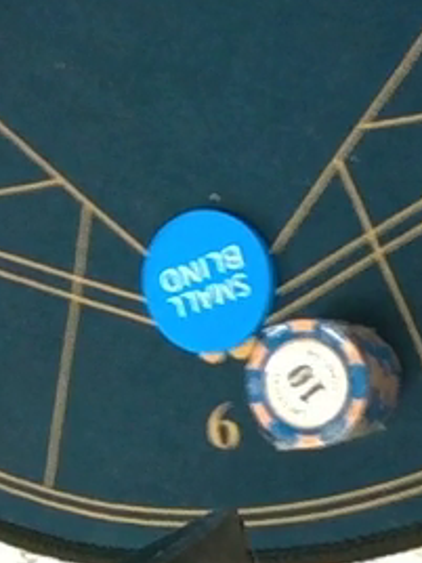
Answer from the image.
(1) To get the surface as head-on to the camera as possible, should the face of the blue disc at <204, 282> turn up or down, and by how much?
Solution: turn it down by 4°
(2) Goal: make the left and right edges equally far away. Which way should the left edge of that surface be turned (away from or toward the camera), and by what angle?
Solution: turn it toward the camera by 32°
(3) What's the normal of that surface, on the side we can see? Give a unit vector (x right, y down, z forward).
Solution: (-0.52, -0.06, -0.85)
